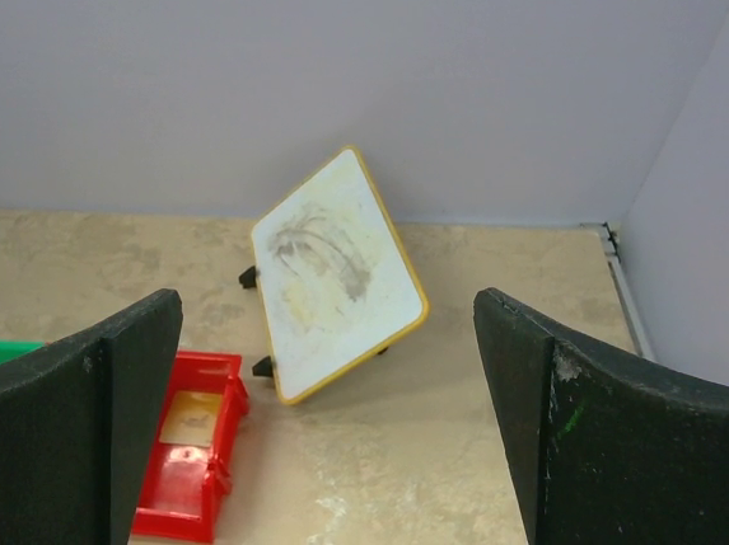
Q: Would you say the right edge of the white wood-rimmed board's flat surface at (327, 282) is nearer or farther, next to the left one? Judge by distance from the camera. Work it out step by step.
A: Normal (right, down, forward): (-0.57, -0.35, -0.74)
Result: Nearer
